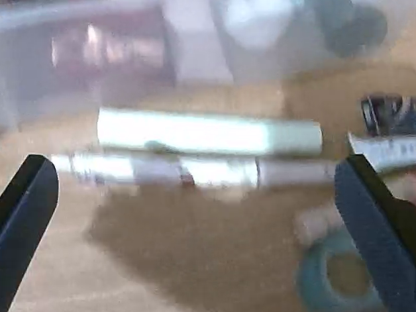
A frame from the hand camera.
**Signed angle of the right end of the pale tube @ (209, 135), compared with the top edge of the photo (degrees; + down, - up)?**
4

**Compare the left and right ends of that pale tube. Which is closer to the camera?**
left

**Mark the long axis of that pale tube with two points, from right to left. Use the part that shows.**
(322, 141) and (96, 126)

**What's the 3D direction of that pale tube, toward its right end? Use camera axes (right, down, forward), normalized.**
(0.99, 0.06, 0.14)

